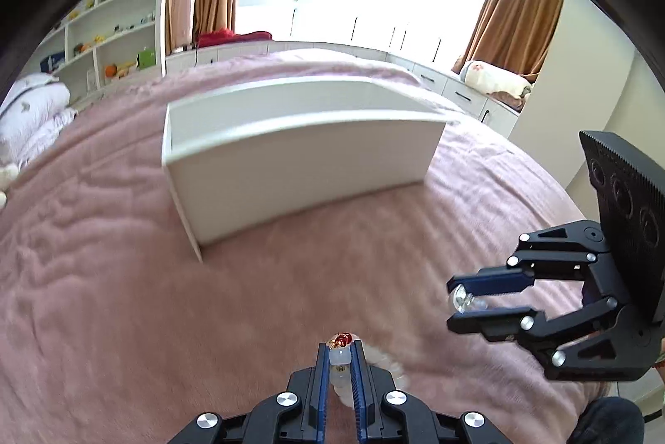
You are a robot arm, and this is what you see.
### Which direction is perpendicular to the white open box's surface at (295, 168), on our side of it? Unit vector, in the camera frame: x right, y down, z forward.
(0.48, 0.70, -0.52)

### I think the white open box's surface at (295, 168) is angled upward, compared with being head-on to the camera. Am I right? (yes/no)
No.

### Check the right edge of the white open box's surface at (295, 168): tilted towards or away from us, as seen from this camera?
Away.

